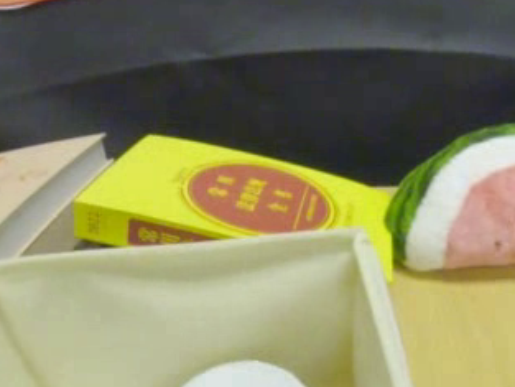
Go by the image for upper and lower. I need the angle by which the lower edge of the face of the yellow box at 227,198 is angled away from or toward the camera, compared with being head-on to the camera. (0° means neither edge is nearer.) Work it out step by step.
Normal (right, down, forward): [0.22, -0.84, -0.50]
Result: 58 deg toward the camera
